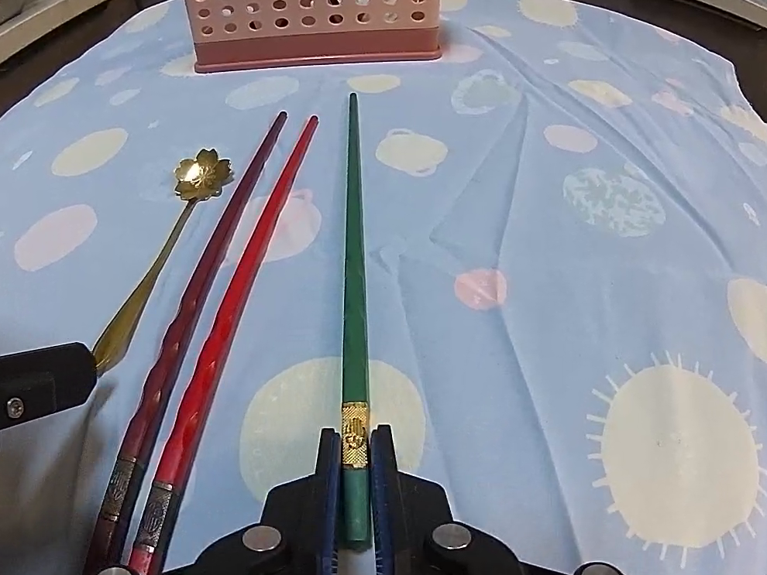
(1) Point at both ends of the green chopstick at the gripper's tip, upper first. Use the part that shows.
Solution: (353,93) and (355,548)
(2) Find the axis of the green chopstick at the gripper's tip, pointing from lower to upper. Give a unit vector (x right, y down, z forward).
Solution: [-0.04, -0.72, 0.70]
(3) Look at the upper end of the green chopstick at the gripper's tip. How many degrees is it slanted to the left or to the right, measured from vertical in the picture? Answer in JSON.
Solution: {"direction": "none", "degrees": 0}
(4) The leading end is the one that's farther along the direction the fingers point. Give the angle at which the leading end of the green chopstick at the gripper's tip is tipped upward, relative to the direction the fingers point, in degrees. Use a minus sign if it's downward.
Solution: 36
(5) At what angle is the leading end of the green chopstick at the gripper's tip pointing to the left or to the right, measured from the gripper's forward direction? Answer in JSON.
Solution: {"direction": "left", "degrees": 1}
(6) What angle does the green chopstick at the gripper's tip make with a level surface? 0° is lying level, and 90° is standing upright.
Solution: 2°.
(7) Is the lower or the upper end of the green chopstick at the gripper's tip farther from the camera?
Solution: The upper end.
